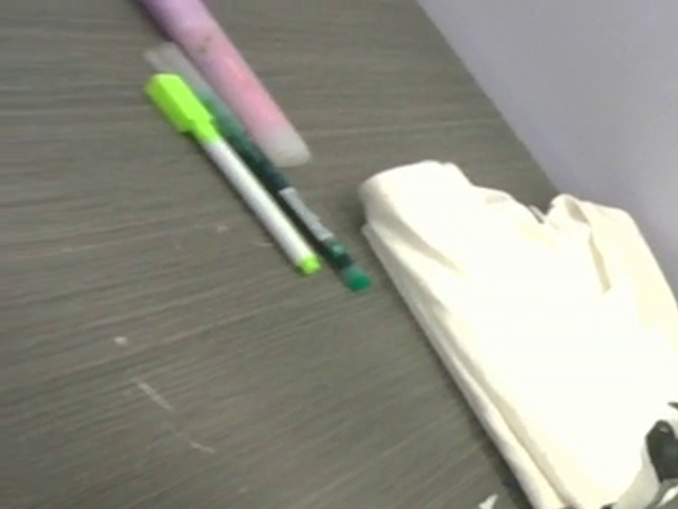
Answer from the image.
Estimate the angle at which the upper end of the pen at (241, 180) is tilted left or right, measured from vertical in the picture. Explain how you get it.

Ends: upper (156, 75); lower (315, 271)
Result: left by 39 degrees

